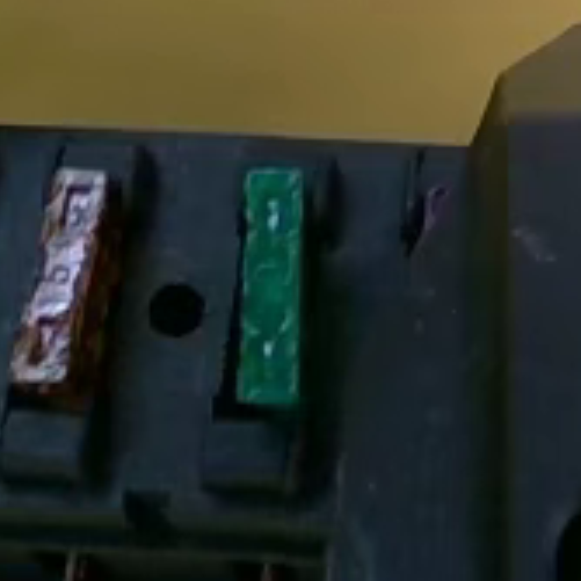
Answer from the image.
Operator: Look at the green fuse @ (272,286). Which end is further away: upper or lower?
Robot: The upper end
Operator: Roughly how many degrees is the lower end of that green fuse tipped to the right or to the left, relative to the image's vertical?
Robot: To the left by 3 degrees
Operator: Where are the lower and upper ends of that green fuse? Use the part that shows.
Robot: (265,409) and (278,168)
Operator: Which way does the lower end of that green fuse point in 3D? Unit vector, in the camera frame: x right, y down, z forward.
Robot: (-0.03, 0.94, -0.35)
